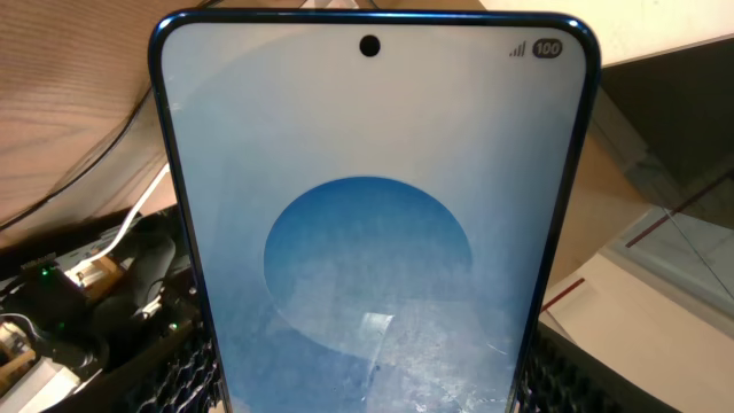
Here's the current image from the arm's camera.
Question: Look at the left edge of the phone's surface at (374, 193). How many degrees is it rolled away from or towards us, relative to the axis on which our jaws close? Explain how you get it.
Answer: Normal (right, down, forward): [-0.03, 0.36, -0.93]
Line between the fingertips: [1.00, 0.01, -0.01]
Result: away from us by 1°

